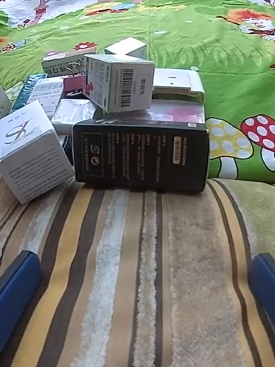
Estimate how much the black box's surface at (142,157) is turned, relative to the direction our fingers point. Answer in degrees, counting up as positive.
-2
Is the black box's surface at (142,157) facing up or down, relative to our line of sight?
down
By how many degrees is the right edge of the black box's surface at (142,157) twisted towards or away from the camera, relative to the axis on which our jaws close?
9 degrees towards the camera
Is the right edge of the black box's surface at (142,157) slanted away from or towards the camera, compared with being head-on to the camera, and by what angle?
10 degrees towards the camera
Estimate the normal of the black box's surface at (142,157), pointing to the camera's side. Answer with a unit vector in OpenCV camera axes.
x=-0.18, y=0.30, z=-0.94
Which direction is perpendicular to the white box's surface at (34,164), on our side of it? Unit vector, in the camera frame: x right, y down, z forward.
x=0.48, y=0.45, z=-0.75
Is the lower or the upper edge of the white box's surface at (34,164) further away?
the lower edge
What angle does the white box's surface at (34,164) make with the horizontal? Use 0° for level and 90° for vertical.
69 degrees
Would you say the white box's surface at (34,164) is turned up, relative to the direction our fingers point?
no
